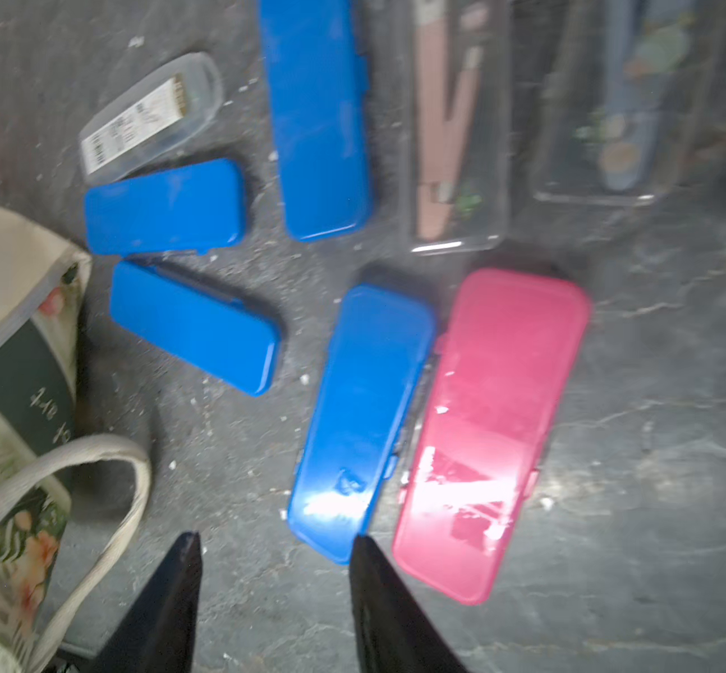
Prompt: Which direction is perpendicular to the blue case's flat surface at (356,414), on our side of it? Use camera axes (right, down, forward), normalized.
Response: x=-0.31, y=0.16, z=-0.94

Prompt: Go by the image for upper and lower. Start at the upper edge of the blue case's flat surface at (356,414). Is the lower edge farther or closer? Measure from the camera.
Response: farther

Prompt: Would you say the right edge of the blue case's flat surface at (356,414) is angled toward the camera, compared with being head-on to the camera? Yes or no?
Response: yes

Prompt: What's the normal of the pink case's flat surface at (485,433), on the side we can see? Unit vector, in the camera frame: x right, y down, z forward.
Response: x=-0.40, y=0.12, z=-0.91

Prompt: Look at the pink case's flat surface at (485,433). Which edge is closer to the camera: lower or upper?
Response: upper

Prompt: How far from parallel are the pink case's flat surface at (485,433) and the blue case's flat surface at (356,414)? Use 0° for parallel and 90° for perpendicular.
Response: 6°

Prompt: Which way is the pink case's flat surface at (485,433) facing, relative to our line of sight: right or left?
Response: left

